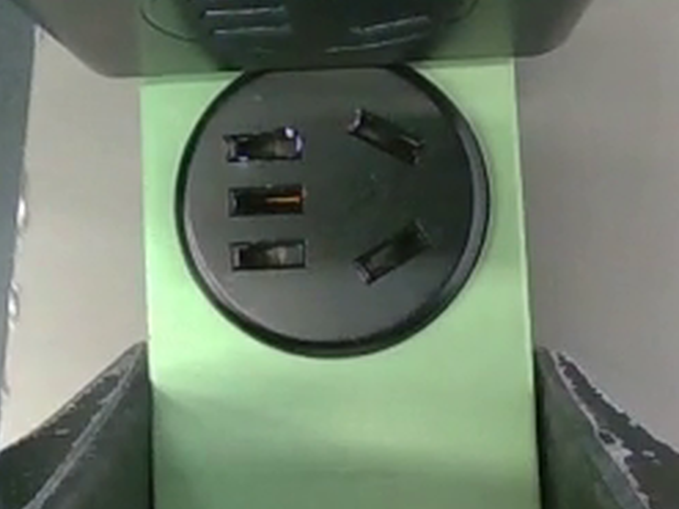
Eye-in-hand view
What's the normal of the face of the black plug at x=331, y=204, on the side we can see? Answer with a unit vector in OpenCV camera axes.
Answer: x=-0.07, y=-0.04, z=-1.00
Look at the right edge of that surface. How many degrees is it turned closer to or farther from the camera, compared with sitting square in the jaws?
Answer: Closer to the camera by 2°
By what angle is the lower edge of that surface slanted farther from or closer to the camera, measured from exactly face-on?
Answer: Closer to the camera by 5°
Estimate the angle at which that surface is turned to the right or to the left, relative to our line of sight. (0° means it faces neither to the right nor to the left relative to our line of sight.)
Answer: To the left by 4°
